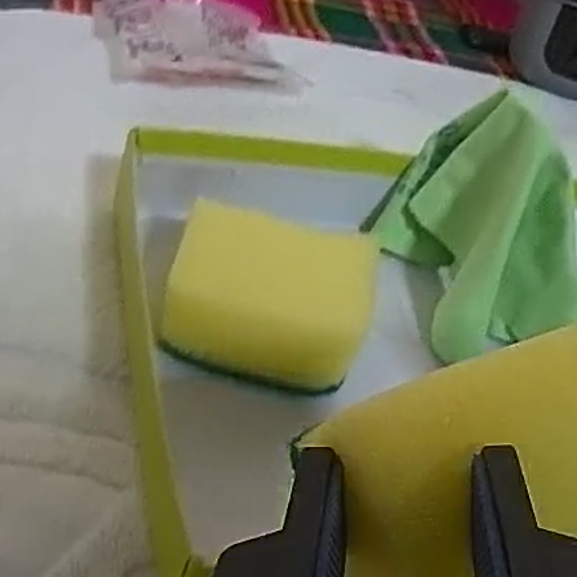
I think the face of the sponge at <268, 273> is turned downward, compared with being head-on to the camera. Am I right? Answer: nope
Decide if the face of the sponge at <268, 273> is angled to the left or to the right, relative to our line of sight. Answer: to the right
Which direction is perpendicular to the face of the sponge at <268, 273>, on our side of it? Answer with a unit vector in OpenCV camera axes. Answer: x=0.24, y=-0.67, z=-0.71
